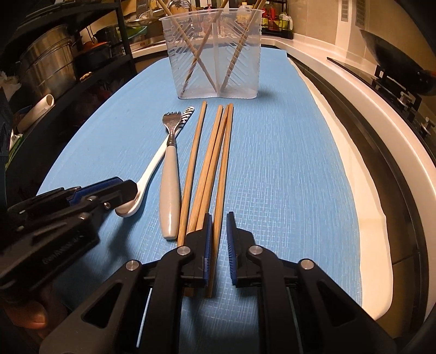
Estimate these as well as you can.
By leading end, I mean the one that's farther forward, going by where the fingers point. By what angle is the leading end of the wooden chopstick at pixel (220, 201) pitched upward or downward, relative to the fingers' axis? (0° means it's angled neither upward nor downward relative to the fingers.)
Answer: Up by 39°
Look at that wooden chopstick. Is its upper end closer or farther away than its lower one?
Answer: Farther away
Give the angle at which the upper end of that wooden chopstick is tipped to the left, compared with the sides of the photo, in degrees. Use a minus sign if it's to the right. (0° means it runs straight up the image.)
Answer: -7
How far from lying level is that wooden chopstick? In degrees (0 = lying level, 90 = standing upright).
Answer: 0°
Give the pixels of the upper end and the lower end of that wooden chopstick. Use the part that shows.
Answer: (230, 103) and (208, 297)
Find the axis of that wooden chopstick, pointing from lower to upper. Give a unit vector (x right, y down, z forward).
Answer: x=0.11, y=-0.79, z=0.60
